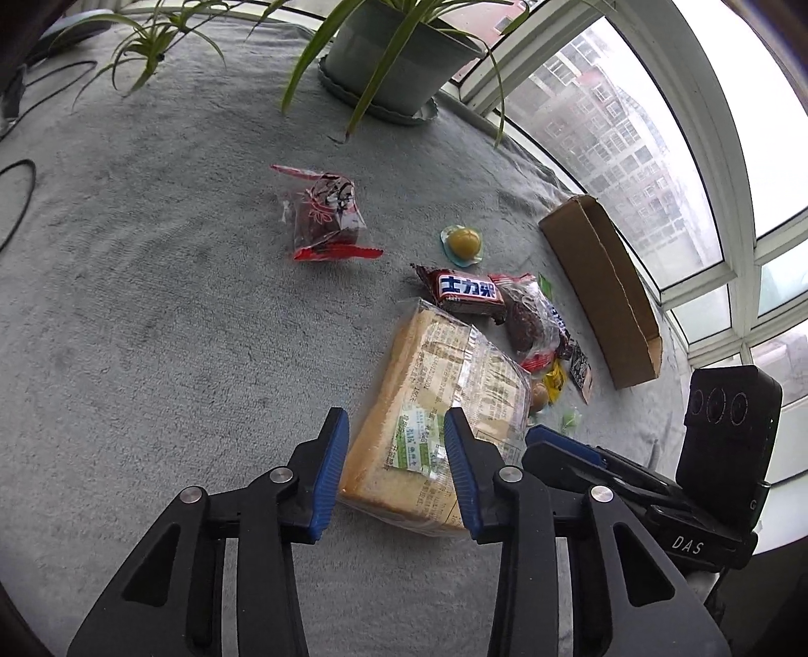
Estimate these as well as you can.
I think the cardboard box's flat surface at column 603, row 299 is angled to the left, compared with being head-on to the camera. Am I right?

yes

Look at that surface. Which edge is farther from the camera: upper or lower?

the lower edge

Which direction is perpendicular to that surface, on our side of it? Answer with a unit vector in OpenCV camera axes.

[-0.75, 0.38, -0.54]

